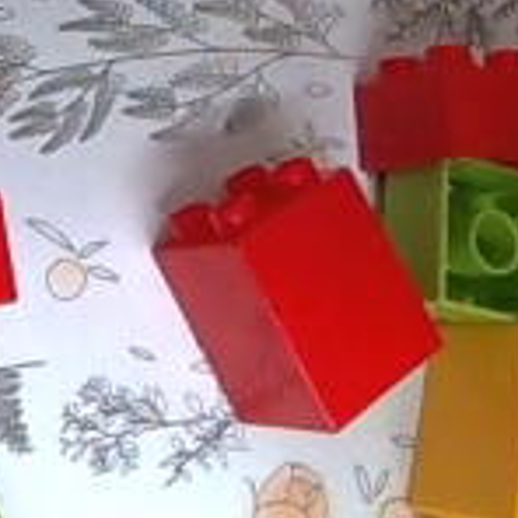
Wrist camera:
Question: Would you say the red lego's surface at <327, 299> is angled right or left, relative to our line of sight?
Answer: Right.

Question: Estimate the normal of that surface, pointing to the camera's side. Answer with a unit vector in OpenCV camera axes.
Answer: x=0.53, y=-0.07, z=-0.84

